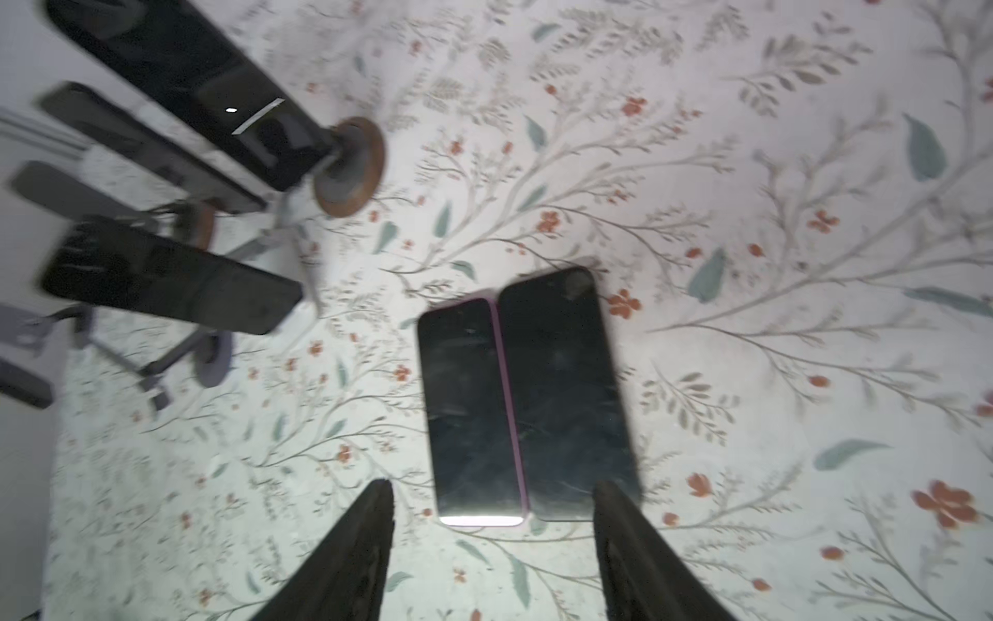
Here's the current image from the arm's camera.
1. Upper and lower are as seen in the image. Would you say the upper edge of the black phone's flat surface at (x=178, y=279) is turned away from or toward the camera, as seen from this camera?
toward
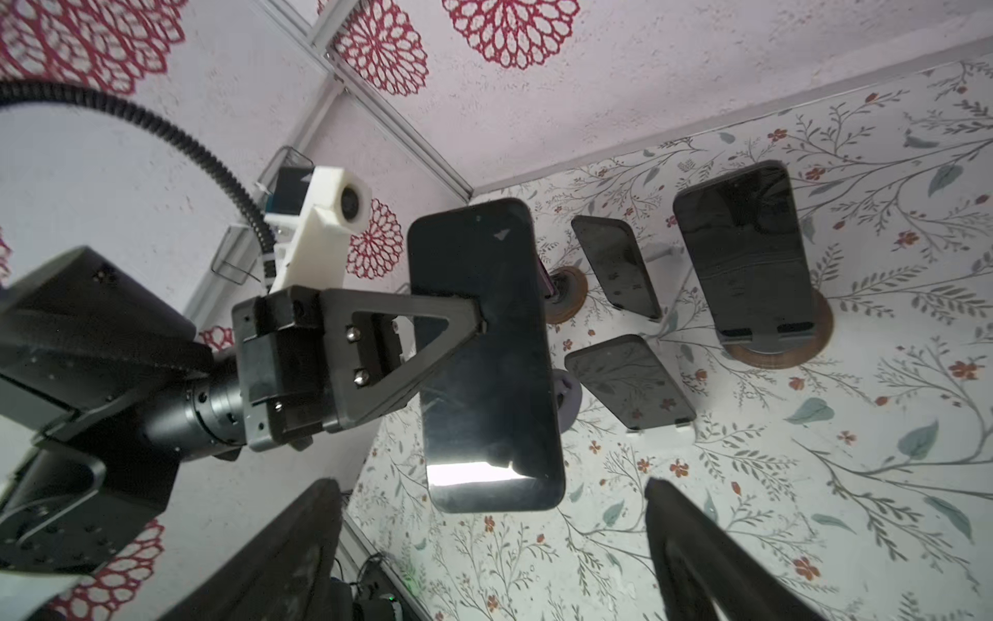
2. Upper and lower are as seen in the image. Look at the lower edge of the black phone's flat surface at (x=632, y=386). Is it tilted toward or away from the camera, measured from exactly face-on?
away
